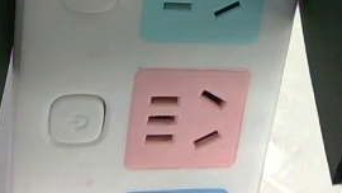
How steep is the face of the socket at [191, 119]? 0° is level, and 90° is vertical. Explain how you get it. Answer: Normal (right, down, forward): x=0.15, y=0.54, z=-0.82
Up: x=0.34, y=0.59, z=-0.73
Result: 12 degrees
